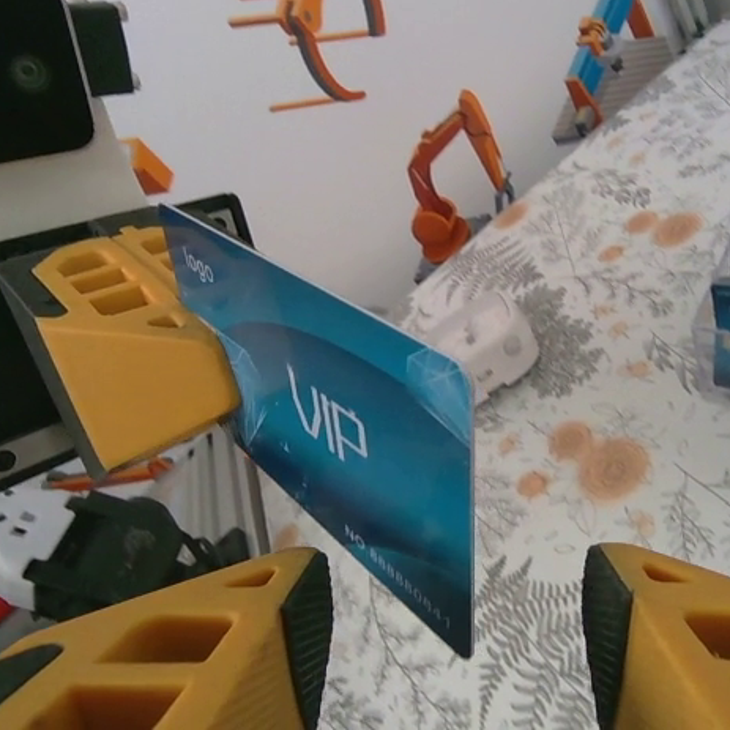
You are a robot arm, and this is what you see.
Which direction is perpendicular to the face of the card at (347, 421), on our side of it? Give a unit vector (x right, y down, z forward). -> x=-0.79, y=0.35, z=-0.50
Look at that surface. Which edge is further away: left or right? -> left
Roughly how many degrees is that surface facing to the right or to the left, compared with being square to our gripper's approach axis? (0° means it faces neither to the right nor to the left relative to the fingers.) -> 45 degrees left
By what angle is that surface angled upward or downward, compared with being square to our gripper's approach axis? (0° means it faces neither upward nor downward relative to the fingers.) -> 2 degrees down
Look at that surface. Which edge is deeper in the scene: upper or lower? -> lower
